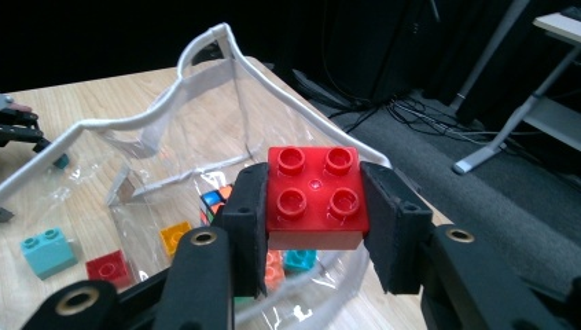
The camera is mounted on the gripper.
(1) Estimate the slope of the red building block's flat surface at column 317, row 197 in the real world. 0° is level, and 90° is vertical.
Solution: 13 degrees
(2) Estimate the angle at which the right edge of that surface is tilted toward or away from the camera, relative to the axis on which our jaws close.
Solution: 1 degree toward
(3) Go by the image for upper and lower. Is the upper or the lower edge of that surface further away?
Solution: Upper
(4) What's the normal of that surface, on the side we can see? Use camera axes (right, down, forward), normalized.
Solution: (0.00, -0.59, -0.81)
